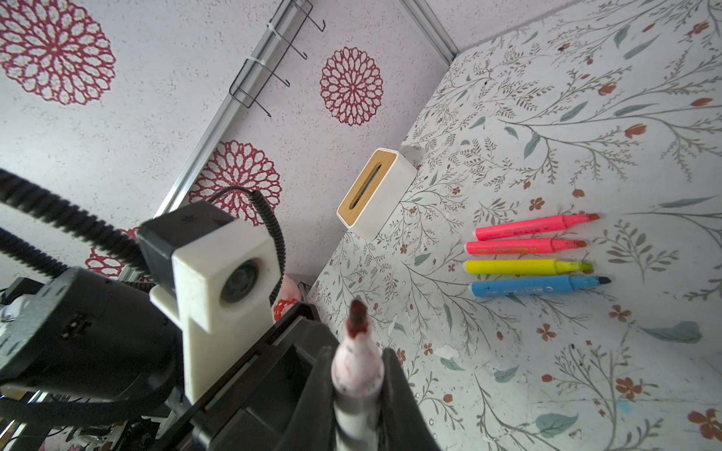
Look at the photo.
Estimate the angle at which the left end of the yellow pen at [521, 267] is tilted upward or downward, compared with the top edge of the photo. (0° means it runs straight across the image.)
0°.

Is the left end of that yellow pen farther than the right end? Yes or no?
Yes.

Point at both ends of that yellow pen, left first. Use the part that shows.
[464, 267] and [592, 267]

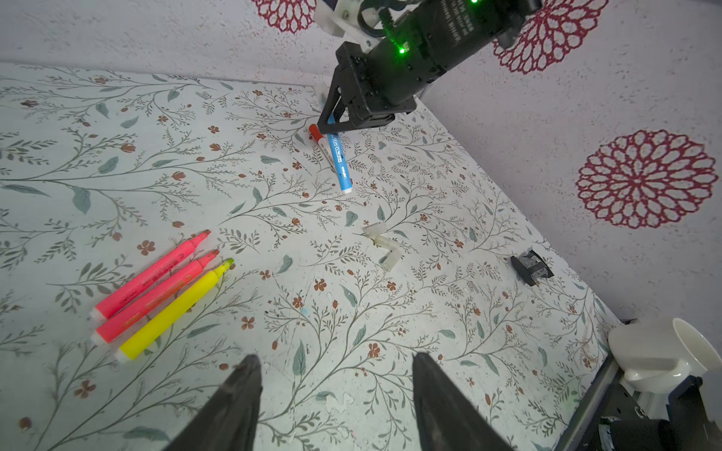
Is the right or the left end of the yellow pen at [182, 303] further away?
The right end.

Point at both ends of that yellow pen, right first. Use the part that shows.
[232, 259] and [119, 361]

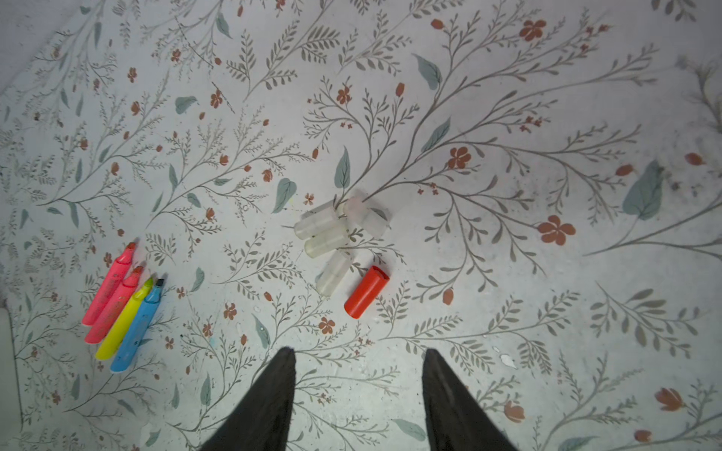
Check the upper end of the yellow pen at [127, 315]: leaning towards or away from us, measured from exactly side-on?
Towards us.

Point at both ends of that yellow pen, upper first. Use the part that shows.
[150, 277] and [101, 360]

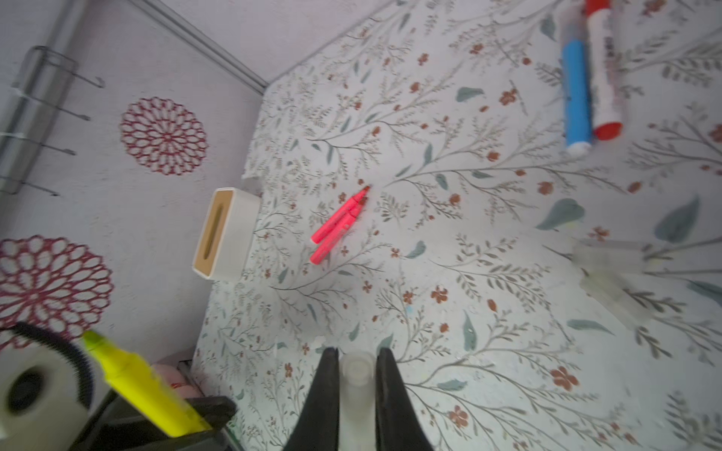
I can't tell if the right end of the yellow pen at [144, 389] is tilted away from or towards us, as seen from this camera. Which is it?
Away from us.

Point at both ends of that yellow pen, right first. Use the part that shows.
[200, 442] and [85, 332]

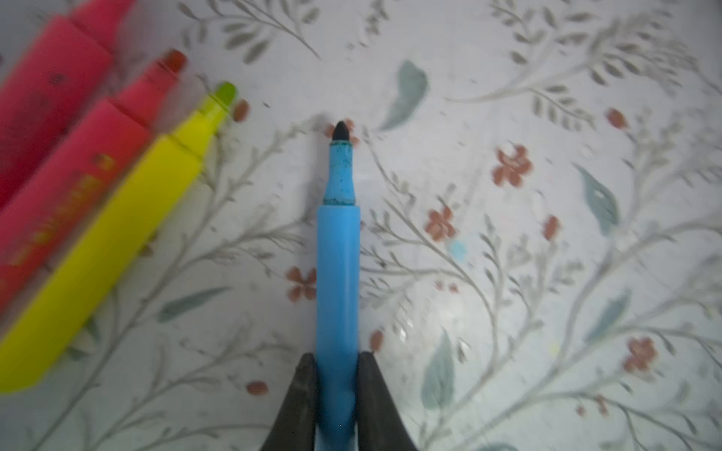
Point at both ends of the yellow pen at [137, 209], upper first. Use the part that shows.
[232, 84] and [0, 392]

